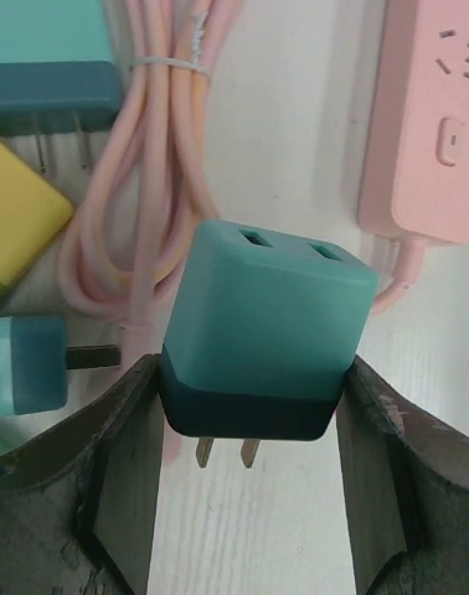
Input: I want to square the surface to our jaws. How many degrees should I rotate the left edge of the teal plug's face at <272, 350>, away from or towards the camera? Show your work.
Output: Normal (right, down, forward): [0.20, 0.40, -0.89]
Line between the fingertips: [1.00, -0.01, -0.05]
Result: Turn it 14 deg away from the camera.
